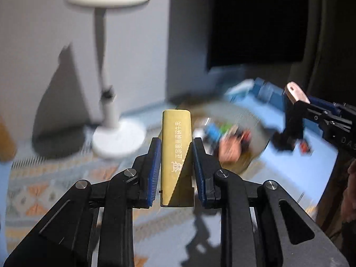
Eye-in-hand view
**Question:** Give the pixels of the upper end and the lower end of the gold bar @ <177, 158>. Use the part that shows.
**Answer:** <177, 109> and <176, 207>

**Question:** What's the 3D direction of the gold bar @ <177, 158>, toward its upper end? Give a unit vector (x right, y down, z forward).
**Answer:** (0.00, -0.92, 0.39)

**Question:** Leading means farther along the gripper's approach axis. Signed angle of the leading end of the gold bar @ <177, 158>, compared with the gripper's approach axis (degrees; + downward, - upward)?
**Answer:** -40

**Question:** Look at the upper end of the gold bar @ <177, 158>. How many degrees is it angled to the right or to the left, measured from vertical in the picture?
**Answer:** 0°

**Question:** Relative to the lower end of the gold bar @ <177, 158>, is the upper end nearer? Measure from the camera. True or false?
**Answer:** false

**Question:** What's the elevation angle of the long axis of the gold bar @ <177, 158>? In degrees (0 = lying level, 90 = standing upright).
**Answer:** 25°

